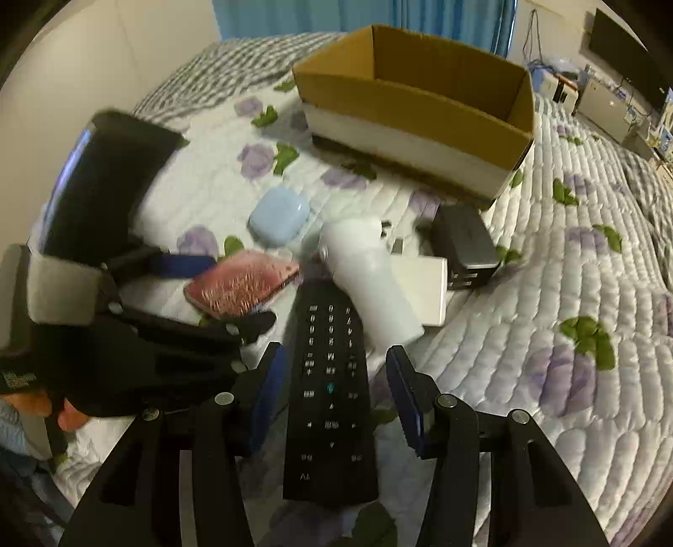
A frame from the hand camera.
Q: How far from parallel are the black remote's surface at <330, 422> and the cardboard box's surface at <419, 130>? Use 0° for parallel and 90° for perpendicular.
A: 61 degrees
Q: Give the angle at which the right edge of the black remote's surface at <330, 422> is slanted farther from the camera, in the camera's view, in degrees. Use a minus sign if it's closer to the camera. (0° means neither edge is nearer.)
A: 0
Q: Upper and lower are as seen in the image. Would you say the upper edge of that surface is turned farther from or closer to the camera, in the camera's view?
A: Farther
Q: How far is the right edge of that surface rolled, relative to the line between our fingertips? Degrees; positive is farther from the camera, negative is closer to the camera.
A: 1
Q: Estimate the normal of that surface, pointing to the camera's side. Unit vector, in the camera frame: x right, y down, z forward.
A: (0.03, -0.78, -0.62)
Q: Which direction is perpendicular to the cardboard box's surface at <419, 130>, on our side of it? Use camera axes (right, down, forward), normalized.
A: (-0.47, 0.83, -0.29)
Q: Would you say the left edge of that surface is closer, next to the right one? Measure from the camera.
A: No
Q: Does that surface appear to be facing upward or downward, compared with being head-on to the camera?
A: Down
